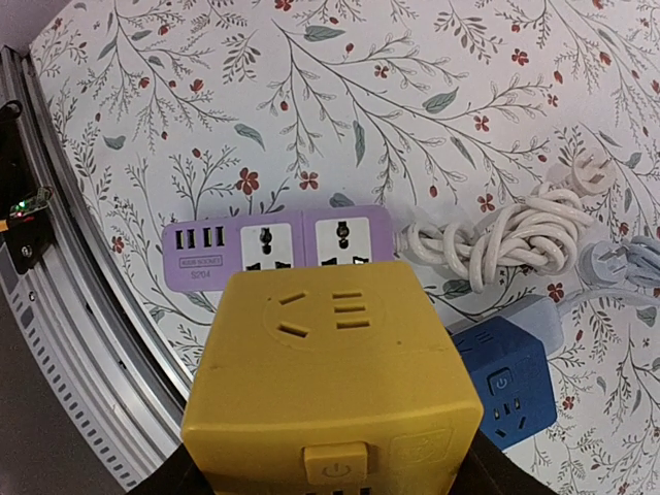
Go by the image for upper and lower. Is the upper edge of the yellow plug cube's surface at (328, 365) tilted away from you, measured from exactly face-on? Yes
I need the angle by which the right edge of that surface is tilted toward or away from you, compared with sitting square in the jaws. 0 deg
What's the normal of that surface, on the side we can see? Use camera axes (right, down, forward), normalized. x=-0.02, y=-0.88, z=-0.48
